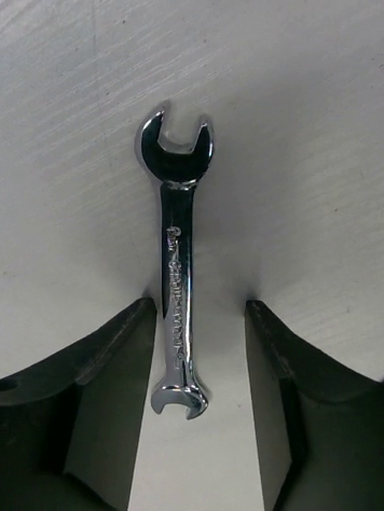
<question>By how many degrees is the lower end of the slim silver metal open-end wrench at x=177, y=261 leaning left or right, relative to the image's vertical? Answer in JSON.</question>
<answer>{"direction": "none", "degrees": 0}</answer>
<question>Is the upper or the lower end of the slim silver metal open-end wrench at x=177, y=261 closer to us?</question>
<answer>upper</answer>
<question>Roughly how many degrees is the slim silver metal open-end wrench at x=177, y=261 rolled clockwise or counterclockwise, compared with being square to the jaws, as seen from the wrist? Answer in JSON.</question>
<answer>{"direction": "clockwise", "degrees": 3}</answer>
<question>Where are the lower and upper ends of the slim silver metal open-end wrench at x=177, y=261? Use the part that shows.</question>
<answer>x=177, y=419 and x=178, y=103</answer>
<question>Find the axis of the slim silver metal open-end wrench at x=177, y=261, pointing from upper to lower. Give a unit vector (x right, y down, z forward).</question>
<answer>[-0.02, 0.79, 0.61]</answer>
